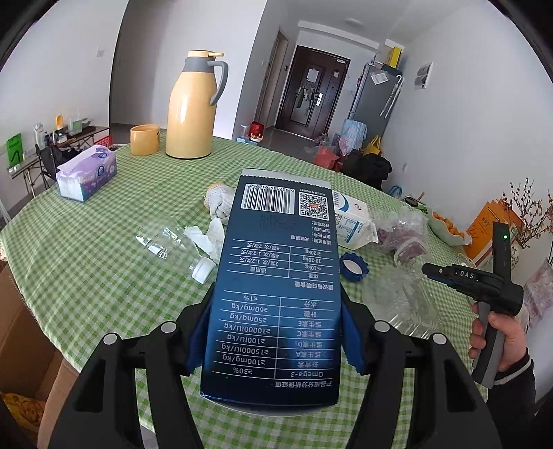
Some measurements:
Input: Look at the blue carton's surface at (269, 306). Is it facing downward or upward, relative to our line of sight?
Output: Up.
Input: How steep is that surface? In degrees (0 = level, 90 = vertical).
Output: 20 deg.
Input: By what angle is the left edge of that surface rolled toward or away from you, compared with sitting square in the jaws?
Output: 6 deg toward.
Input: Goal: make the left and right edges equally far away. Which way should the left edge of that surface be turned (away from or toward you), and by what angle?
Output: Turn it 5 deg away from me.
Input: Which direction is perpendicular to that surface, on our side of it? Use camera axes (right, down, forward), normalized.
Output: (0.12, -0.55, -0.82)
